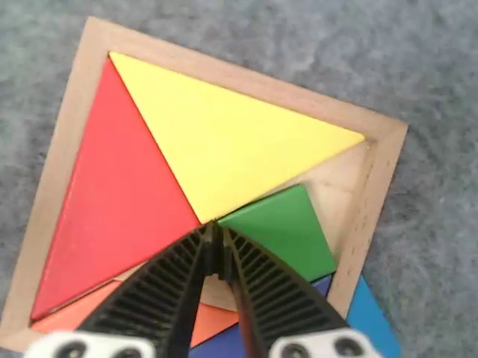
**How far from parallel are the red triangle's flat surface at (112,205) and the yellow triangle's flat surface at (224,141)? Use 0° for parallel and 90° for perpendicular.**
1°

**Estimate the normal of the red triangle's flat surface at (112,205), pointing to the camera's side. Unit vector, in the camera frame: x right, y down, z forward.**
[0.08, 0.07, -0.99]

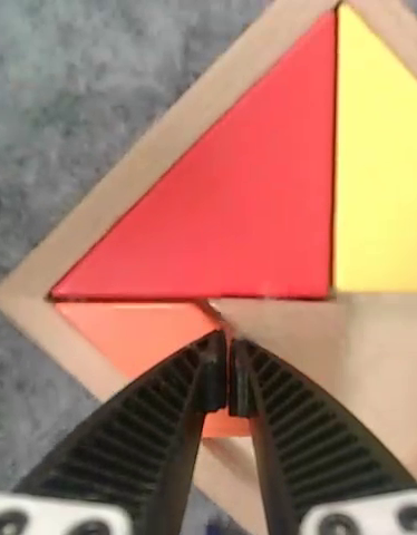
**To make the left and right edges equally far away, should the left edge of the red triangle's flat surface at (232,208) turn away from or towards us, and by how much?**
turn it towards us by 1°

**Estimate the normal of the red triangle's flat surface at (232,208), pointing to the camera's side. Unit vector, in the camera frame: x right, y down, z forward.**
[-0.07, 0.16, -0.98]

